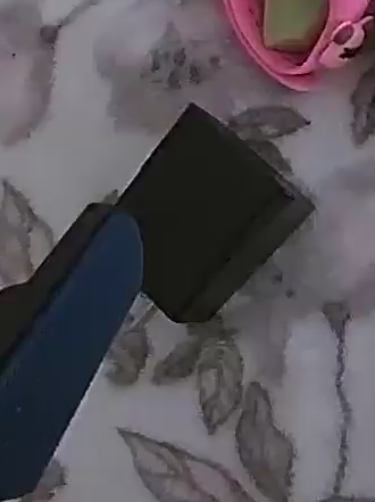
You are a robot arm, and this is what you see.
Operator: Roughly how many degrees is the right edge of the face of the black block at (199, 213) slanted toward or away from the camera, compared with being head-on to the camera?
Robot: toward the camera by 26°
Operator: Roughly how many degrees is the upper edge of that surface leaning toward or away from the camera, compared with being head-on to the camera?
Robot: away from the camera by 7°
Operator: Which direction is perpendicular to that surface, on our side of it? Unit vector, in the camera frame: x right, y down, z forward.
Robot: (-0.45, -0.05, -0.89)
